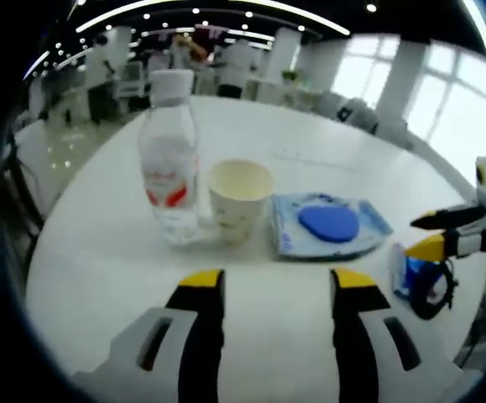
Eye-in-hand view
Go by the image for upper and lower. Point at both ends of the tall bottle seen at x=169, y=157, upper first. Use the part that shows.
x=172, y=69 and x=182, y=244
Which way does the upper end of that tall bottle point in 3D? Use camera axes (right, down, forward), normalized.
(0.07, -0.83, -0.55)
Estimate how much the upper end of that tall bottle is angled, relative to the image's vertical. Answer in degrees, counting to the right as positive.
-3
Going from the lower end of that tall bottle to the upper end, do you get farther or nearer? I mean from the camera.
nearer
